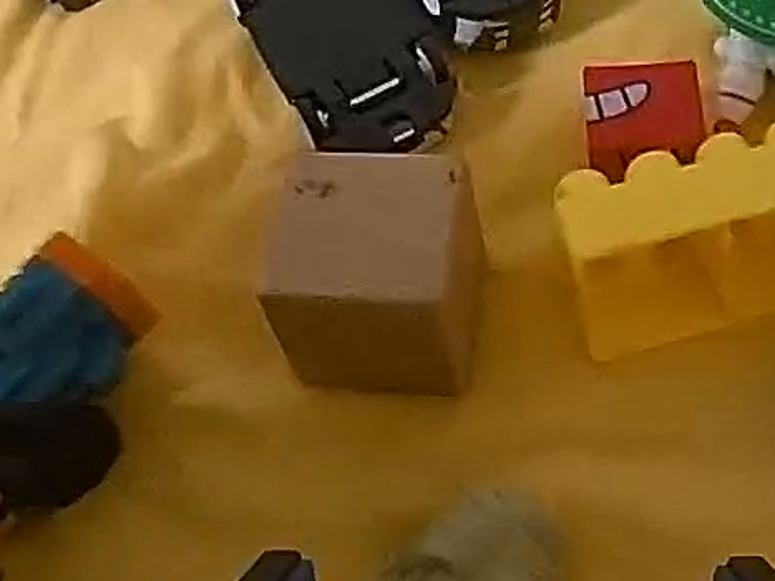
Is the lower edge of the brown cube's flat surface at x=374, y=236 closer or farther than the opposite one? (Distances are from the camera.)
Closer.

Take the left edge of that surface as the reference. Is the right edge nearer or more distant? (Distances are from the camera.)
Nearer.

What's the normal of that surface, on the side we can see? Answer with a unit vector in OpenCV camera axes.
(-0.20, -0.52, -0.83)

